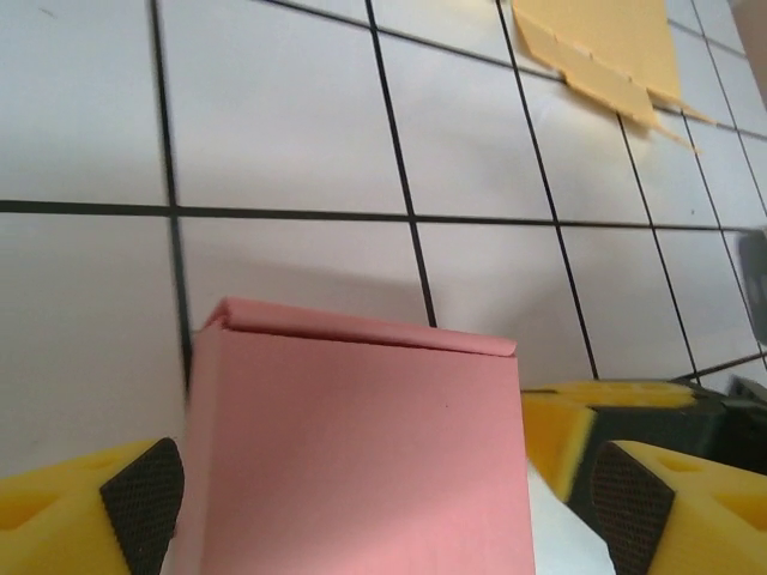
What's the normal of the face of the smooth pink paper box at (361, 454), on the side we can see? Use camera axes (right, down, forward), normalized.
[0.52, -0.25, -0.82]
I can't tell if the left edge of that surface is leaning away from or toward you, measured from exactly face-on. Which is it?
Toward me
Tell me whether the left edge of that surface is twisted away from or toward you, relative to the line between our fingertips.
Toward me
